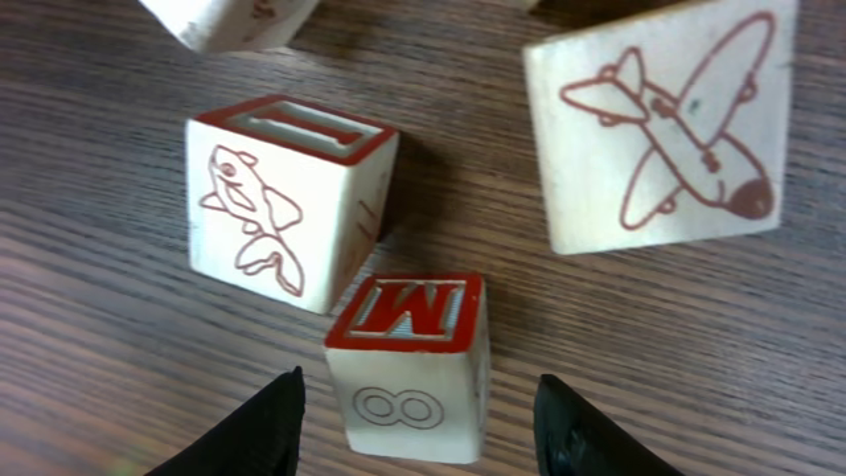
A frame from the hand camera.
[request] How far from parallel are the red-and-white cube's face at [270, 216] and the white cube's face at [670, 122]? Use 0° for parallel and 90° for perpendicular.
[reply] 0°
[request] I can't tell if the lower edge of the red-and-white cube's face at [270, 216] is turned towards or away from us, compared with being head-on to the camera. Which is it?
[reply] away from us
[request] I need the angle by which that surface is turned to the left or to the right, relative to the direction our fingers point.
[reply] 12° to the left
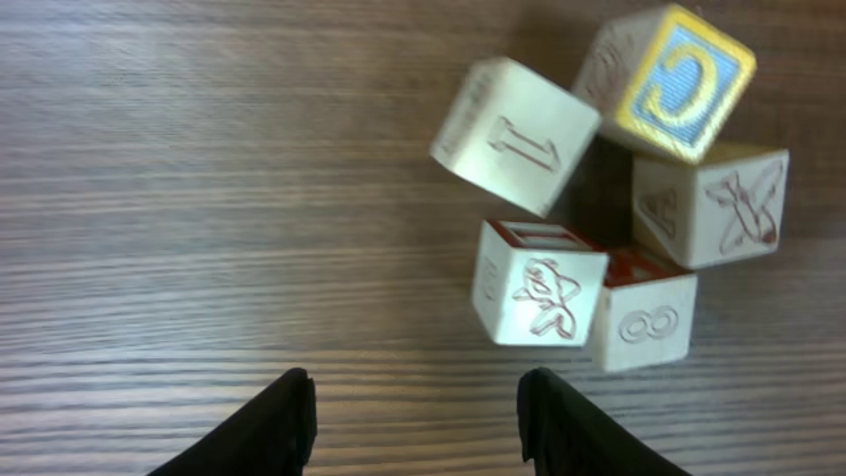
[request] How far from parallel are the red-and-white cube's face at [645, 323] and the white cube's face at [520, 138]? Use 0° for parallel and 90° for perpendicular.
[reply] 1°
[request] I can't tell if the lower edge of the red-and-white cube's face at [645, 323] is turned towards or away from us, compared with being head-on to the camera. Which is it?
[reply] away from us
